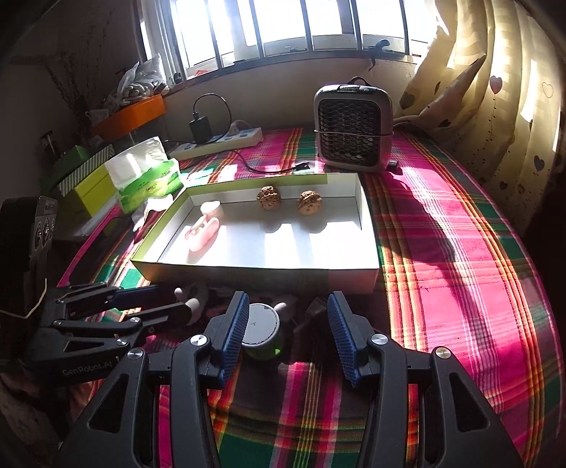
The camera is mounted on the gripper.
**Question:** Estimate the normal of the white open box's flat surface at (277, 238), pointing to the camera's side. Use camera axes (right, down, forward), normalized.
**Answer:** (-0.16, -0.73, -0.67)

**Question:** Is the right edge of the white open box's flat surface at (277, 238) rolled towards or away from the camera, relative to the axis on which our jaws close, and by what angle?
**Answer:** 9° towards the camera

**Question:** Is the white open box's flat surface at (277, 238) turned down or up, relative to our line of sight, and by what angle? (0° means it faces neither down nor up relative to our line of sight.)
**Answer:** 46° up

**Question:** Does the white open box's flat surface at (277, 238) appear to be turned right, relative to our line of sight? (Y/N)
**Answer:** N

